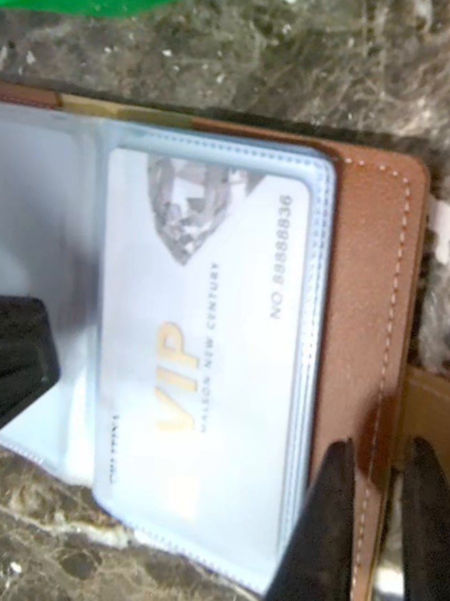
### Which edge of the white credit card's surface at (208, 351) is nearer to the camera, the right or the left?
The right edge

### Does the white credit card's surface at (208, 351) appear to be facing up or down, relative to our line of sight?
Down

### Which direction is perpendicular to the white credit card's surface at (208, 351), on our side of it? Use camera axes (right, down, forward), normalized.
(-0.60, 0.26, -0.76)

